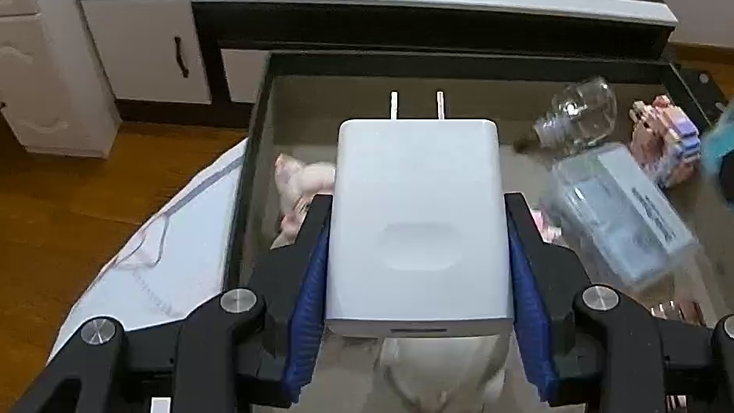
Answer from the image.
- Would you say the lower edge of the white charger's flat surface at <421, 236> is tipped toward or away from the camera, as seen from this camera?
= Toward the camera
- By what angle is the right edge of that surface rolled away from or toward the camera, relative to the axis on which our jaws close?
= 2° toward the camera
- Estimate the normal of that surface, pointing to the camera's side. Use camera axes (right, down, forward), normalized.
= [-0.11, -0.37, -0.92]
